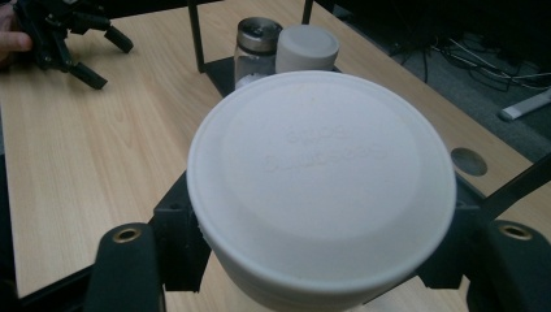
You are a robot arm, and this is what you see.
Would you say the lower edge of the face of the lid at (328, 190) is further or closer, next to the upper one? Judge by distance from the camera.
Closer.
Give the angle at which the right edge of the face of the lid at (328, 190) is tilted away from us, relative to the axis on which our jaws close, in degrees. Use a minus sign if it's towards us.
0
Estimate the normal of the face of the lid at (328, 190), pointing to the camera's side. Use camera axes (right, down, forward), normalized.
x=0.01, y=-0.57, z=-0.82
